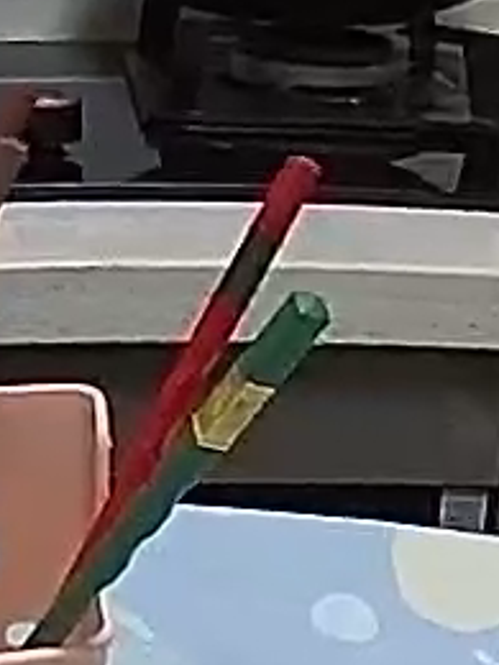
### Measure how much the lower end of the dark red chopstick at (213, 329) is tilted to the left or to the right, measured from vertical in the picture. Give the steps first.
Ends: lower (118, 502); upper (309, 157)
Result: left by 29°

